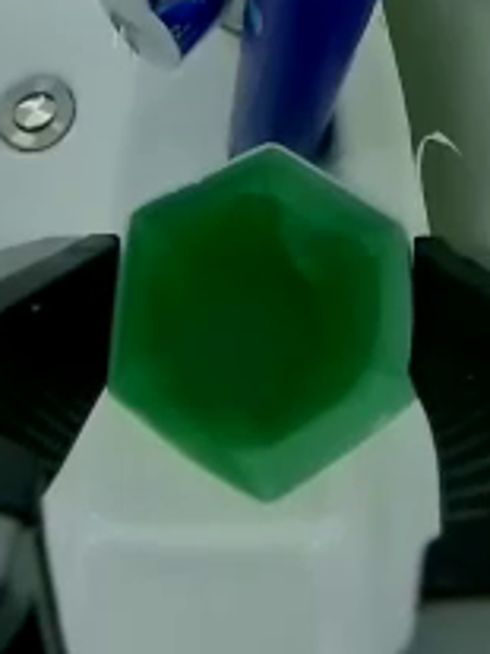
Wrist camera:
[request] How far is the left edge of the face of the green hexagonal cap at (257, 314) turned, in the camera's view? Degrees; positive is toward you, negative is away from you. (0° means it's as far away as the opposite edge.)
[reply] -2
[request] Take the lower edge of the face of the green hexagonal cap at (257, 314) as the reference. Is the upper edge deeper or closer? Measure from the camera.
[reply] Closer
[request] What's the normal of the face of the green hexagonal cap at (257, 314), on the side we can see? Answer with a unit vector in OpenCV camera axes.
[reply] x=-0.05, y=0.26, z=-0.96
